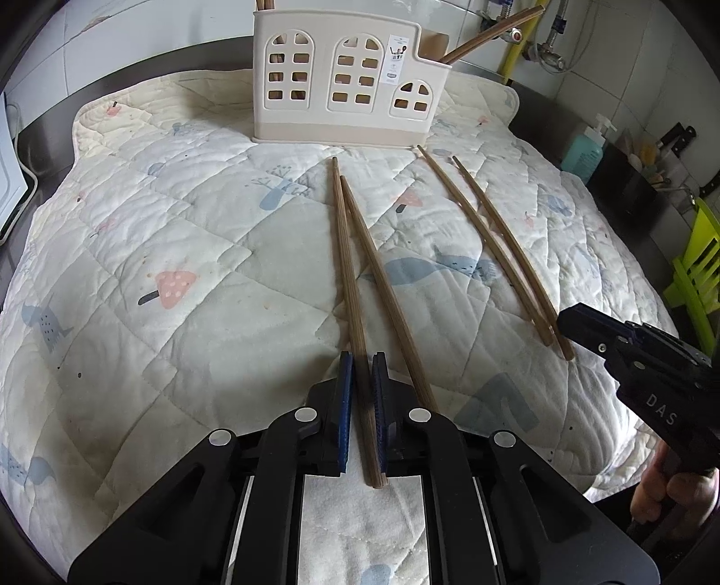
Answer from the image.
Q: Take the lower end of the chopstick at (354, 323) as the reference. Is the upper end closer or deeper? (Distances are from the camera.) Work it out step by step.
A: Ends: upper (334, 157); lower (377, 488)
Axis, lower to upper (right, down, forward): [-0.12, -0.83, 0.55]
Result: deeper
